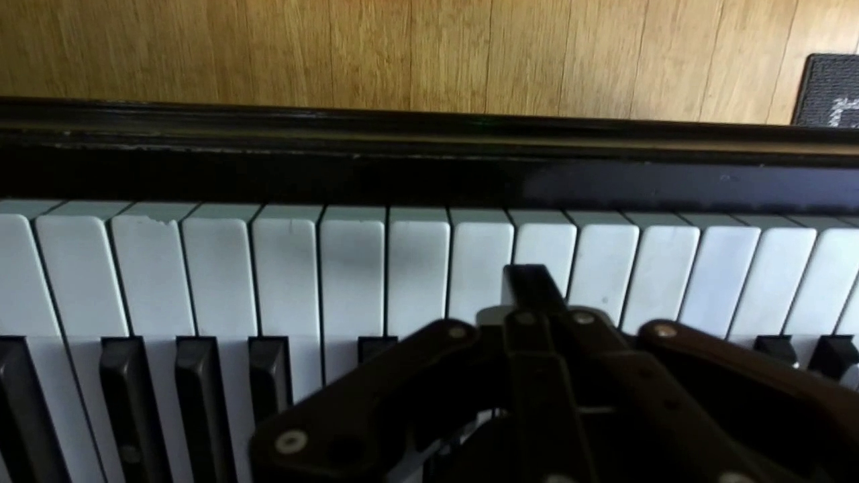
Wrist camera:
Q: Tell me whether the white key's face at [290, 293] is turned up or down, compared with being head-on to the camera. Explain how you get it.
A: Normal (right, down, forward): (0.07, 0.37, -0.93)
Result: down
